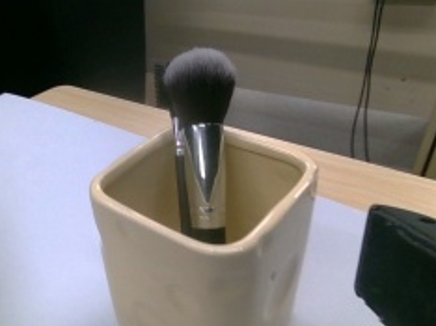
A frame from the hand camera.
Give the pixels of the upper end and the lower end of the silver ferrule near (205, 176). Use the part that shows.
(200, 124) and (209, 228)

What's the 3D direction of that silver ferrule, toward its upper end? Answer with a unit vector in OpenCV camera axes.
[-0.09, -1.00, 0.04]

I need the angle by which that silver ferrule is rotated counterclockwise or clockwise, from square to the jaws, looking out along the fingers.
counterclockwise by 5°

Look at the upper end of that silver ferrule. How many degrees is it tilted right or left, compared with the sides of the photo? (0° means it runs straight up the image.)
left by 5°

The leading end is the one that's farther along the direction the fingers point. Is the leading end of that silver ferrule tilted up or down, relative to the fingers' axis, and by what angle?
up by 73°

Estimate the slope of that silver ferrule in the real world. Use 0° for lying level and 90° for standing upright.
54°

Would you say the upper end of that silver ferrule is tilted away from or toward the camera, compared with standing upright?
away from the camera

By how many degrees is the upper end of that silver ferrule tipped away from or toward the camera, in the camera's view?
0°

